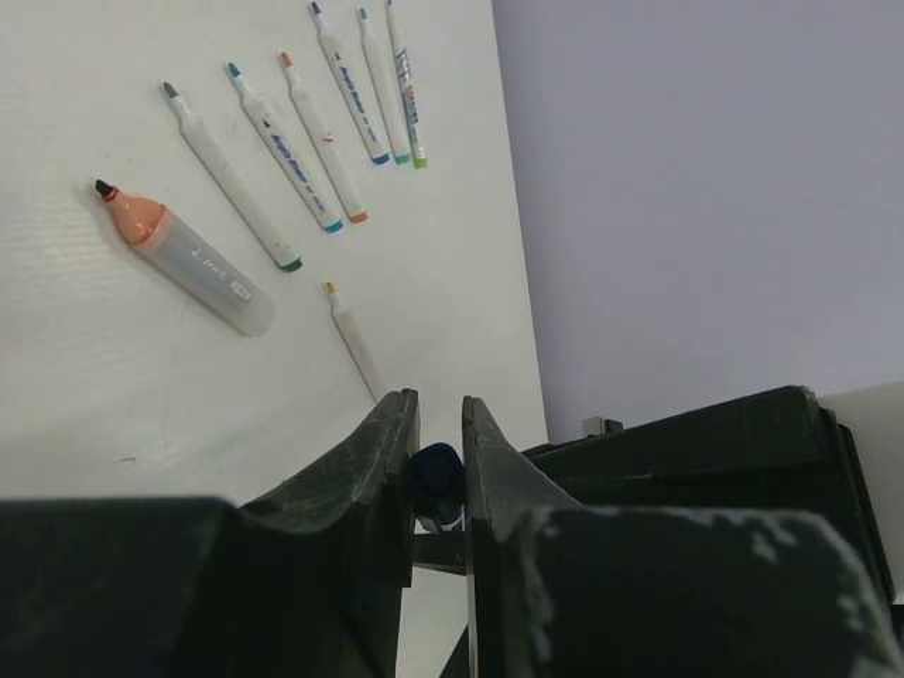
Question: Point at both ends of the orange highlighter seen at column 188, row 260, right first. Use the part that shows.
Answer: column 270, row 325 and column 93, row 184

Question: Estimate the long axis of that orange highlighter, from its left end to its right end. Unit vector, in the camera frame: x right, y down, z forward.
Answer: x=0.41, y=0.51, z=0.76

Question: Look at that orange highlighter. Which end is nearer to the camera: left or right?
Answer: the left end

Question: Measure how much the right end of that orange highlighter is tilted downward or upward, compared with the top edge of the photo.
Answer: downward by 39 deg

